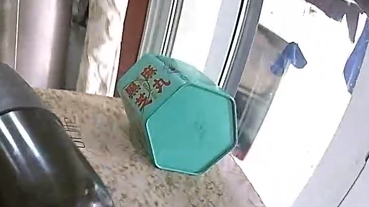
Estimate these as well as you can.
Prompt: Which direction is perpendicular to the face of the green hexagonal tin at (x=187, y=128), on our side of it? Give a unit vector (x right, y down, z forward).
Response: [0.44, 0.41, -0.80]

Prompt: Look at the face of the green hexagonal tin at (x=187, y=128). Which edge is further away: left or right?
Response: Right.

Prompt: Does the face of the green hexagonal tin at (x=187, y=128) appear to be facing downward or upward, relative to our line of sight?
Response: Down.

